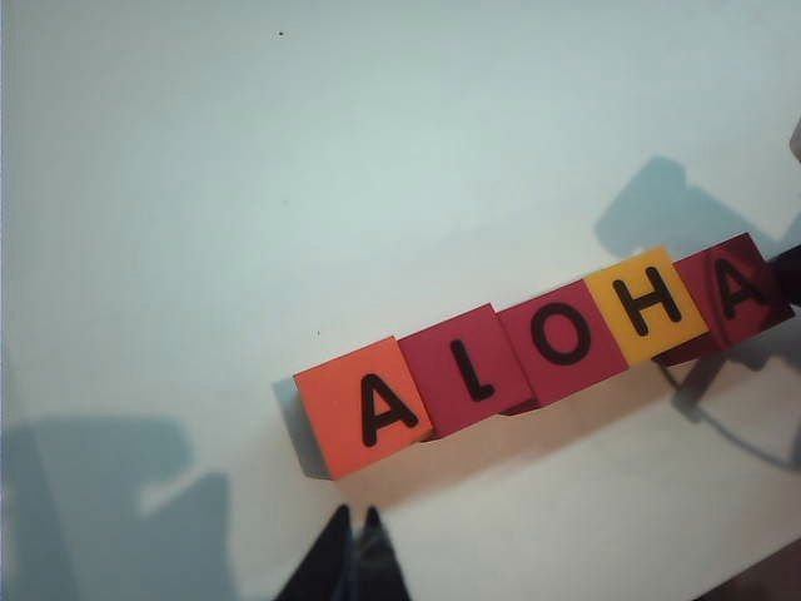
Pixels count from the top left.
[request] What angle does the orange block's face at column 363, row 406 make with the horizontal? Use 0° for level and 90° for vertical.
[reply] 0°
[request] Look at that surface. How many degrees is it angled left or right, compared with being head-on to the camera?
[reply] right by 2°
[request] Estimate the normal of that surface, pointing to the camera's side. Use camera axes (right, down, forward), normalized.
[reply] (0.10, -0.29, -0.95)
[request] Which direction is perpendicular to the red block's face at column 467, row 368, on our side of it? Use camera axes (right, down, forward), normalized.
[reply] (0.10, -0.28, -0.95)
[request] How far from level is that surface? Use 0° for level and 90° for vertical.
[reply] 0°
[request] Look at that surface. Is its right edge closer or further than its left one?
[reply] further
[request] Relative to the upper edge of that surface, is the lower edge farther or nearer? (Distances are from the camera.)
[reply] nearer
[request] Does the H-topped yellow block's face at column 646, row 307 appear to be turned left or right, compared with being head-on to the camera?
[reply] right
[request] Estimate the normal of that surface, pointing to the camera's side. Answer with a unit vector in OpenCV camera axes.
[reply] (0.12, -0.29, -0.95)
